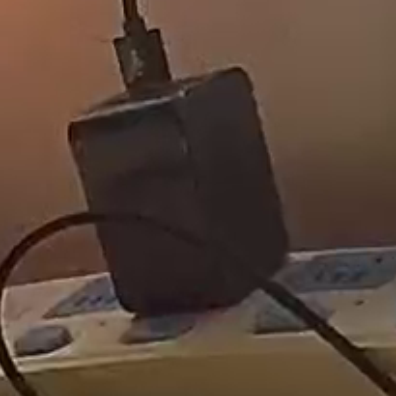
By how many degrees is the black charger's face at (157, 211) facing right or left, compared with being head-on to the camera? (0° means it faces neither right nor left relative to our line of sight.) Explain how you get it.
Normal (right, down, forward): (-0.35, 0.31, -0.88)
Result: Left by 23 degrees.
